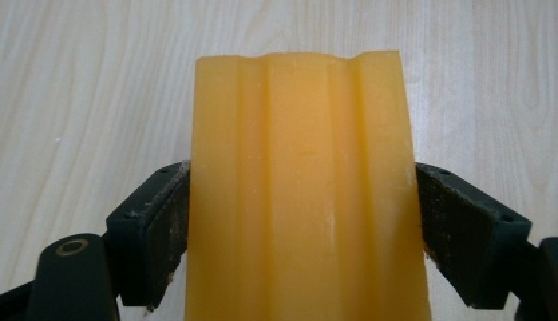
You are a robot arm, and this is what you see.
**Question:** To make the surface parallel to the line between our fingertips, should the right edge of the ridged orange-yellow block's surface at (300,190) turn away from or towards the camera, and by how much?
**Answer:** turn it away from the camera by 1°

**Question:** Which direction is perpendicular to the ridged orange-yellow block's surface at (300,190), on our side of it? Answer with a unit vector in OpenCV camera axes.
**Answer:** [-0.01, -0.22, -0.98]

